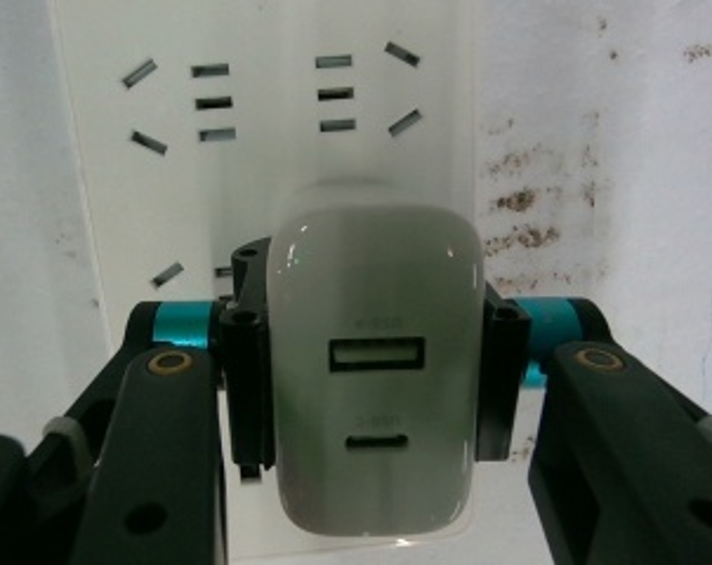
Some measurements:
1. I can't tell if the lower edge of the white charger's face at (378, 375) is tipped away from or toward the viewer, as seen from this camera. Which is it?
Away from the viewer
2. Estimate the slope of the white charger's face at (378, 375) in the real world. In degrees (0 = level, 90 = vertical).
3 degrees
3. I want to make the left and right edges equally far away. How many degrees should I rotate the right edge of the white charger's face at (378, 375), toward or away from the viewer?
Turn it 8 degrees toward the viewer
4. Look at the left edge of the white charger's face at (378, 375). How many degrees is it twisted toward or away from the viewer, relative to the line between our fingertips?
1 degree away from the viewer
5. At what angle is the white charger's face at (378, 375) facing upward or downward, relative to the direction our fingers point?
5 degrees upward
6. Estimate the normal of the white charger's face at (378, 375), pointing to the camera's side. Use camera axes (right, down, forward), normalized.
[0.10, 0.22, -0.97]
